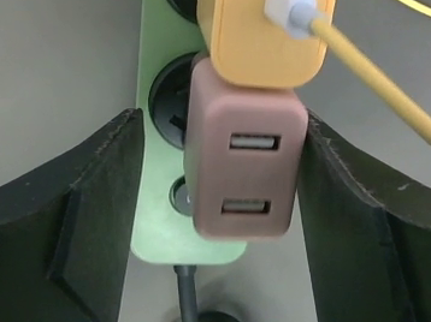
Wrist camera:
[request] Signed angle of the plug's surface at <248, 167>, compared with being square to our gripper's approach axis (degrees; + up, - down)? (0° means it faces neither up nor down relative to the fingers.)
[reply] 32
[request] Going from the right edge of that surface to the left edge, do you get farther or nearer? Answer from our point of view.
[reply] nearer
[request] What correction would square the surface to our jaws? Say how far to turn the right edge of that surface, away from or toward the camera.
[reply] turn it toward the camera by 5 degrees
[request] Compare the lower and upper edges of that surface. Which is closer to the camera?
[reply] the upper edge
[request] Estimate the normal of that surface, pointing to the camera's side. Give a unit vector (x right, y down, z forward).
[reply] x=0.07, y=0.49, z=-0.87
